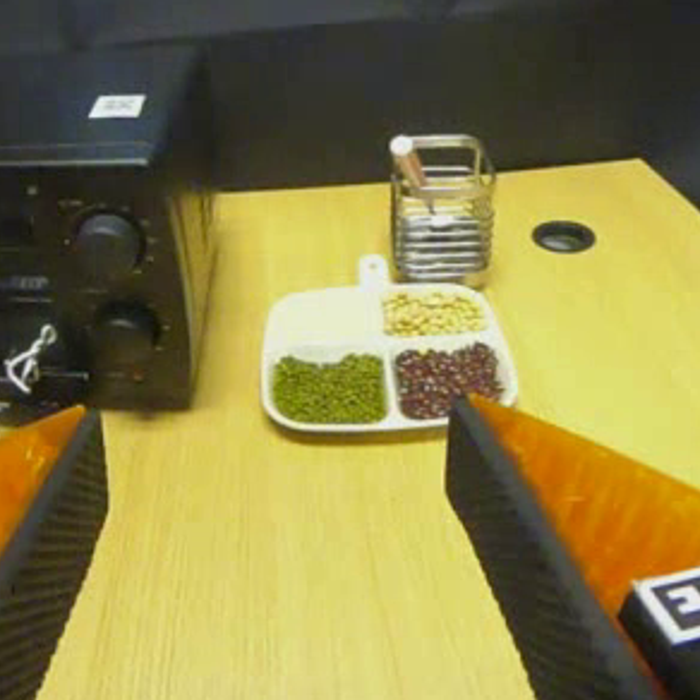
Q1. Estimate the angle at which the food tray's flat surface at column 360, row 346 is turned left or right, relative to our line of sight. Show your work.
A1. Normal (right, down, forward): [-0.01, -0.73, -0.68]
Result: 0°

